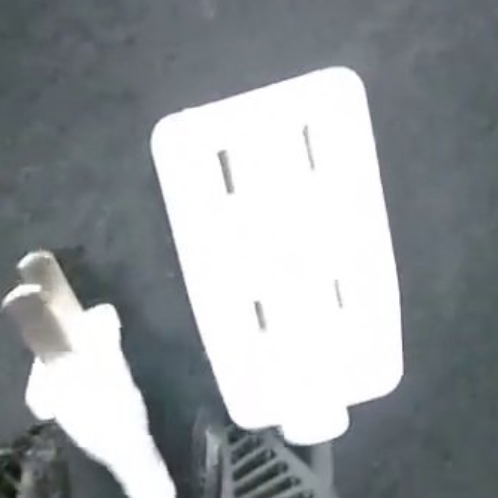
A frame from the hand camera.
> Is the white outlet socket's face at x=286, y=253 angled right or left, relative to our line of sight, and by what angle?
10° right
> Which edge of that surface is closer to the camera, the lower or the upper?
upper
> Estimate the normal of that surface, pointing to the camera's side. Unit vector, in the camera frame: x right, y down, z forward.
(0.12, 0.18, -0.98)
